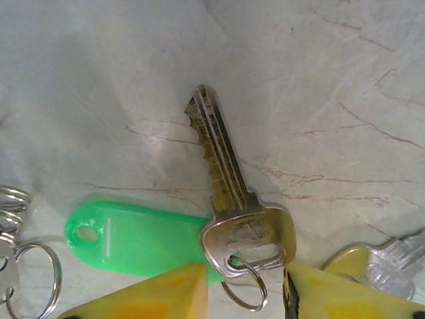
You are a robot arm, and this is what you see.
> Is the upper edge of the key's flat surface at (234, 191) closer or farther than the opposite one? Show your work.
Normal (right, down, forward): x=-0.16, y=0.40, z=-0.90
Result: closer
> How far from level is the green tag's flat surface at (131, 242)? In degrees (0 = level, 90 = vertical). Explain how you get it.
Normal (right, down, forward): x=-0.18, y=0.40, z=-0.90
Up: x=-0.16, y=0.45, z=-0.88
Result: 4 deg
